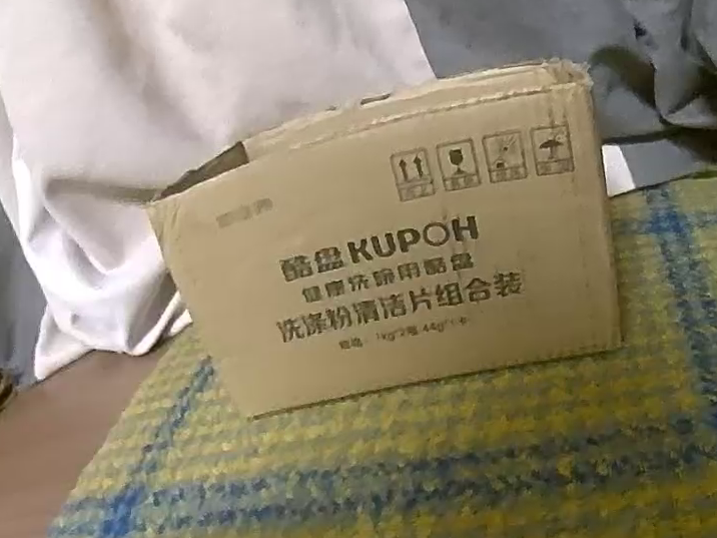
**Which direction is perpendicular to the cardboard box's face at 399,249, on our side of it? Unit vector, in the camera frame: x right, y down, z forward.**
(-0.20, 0.43, -0.88)

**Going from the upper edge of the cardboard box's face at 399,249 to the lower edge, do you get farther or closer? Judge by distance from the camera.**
farther

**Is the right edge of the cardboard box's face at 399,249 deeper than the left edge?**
nope

